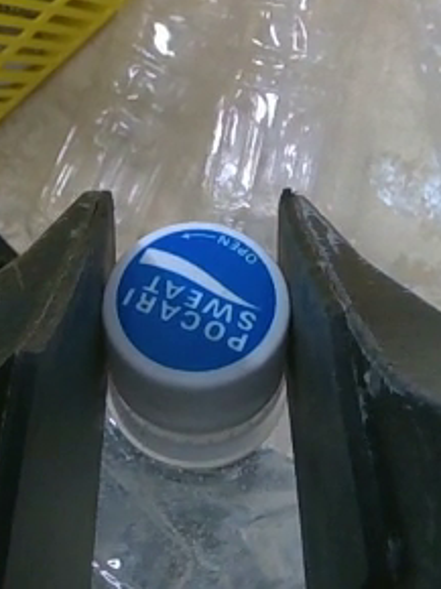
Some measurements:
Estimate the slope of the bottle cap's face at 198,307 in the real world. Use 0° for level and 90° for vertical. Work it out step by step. Normal (right, down, forward): x=0.07, y=-0.46, z=-0.88
Up: x=-0.47, y=0.11, z=-0.88
Result: 46°
